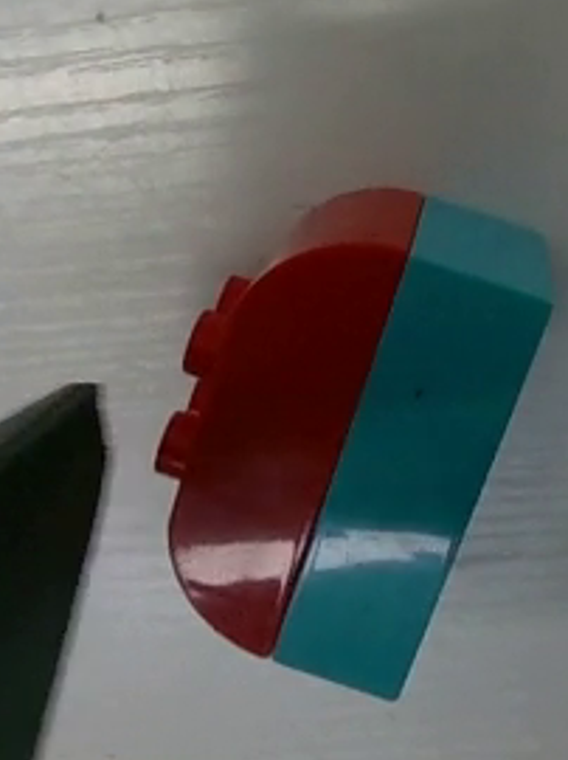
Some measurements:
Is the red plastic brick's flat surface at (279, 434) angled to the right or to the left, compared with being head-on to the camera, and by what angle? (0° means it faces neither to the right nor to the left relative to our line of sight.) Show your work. Normal (right, down, forward): (-0.25, 0.34, -0.91)
Result: to the left by 16 degrees
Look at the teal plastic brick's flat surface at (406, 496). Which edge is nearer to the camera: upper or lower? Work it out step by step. Normal (right, down, forward): (-0.15, 0.38, -0.91)
Result: the upper edge
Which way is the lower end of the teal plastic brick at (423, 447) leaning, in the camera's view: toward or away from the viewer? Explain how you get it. Ends: lower (335, 683); upper (506, 222)
Axis, upper to lower (right, down, forward): (-0.28, 0.87, 0.40)
Result: away from the viewer
